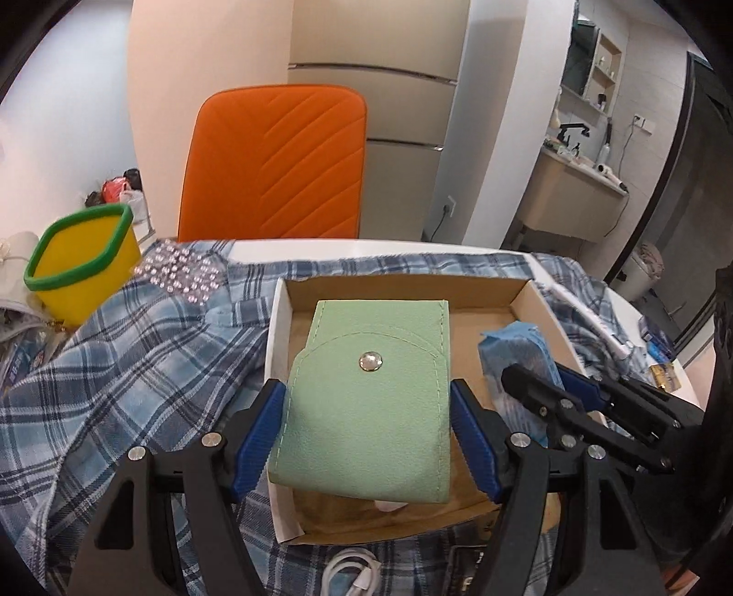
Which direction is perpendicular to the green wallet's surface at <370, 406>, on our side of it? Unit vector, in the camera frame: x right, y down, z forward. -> (-0.09, -0.64, -0.76)
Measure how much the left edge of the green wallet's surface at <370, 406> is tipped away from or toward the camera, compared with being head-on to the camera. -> Away from the camera by 5 deg
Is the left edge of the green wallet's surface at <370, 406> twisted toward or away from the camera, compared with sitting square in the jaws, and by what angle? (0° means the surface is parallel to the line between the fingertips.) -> Away from the camera by 6 deg
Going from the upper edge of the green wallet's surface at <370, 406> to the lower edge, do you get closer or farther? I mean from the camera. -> Closer
